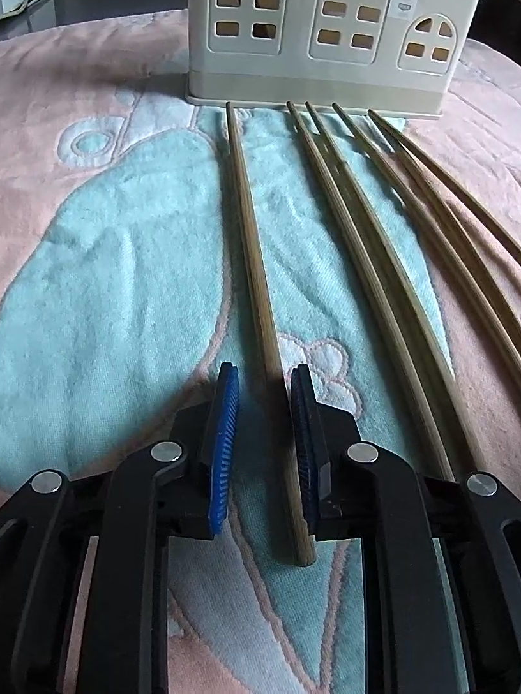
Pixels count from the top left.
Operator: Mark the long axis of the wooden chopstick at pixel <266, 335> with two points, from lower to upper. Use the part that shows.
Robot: <306, 565> and <228, 102>
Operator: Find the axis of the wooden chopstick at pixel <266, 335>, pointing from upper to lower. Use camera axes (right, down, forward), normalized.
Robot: (0.14, 0.90, -0.41)
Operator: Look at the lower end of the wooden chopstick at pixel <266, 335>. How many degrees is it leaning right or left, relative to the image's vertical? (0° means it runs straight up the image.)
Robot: Right by 10°
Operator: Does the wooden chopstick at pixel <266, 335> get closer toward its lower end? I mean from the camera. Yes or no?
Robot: Yes
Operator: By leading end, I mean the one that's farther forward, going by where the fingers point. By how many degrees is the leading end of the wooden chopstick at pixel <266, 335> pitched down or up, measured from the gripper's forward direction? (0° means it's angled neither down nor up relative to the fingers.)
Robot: Up by 40°
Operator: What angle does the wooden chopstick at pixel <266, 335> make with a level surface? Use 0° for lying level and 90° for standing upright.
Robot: 2°
